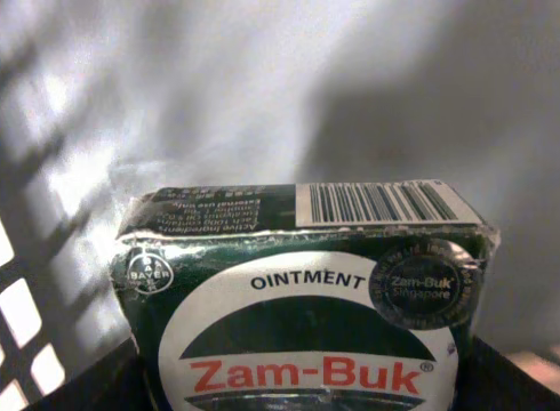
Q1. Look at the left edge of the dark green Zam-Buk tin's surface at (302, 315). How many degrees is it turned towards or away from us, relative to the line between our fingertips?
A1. 1° away.

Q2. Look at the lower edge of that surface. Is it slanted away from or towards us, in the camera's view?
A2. Away.

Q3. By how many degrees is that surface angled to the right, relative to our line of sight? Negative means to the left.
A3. 0

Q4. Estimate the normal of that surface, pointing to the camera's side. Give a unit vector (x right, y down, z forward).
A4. (-0.06, 0.33, -0.94)

